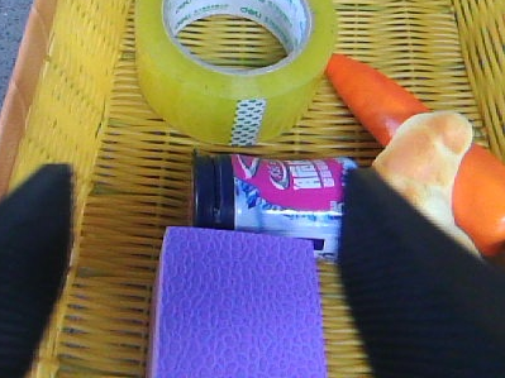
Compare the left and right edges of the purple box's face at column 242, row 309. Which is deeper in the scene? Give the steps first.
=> Normal (right, down, forward): (0.17, -0.39, -0.90)
Result: The right edge.
